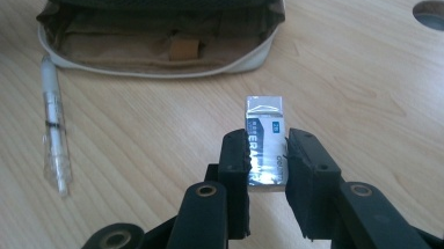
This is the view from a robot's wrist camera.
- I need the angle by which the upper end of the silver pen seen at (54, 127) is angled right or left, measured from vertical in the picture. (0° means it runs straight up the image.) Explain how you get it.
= Ends: upper (48, 56); lower (60, 196)
Result: left by 5°
